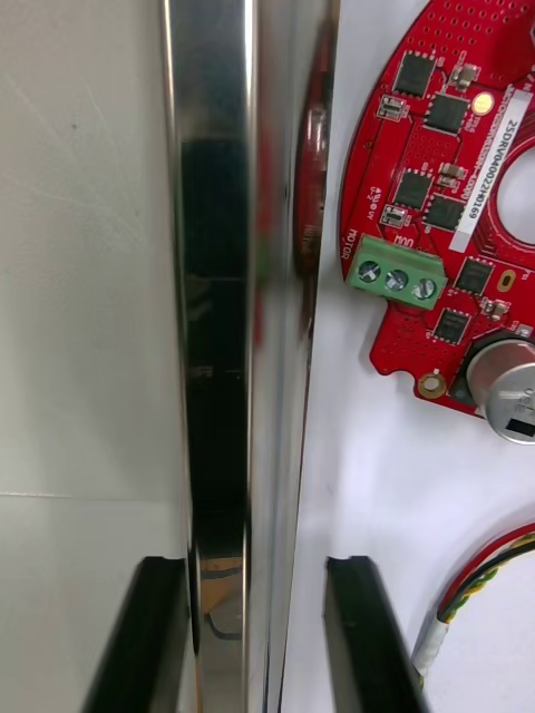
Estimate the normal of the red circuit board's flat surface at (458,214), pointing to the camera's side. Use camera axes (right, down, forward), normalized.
x=-0.15, y=0.33, z=-0.93

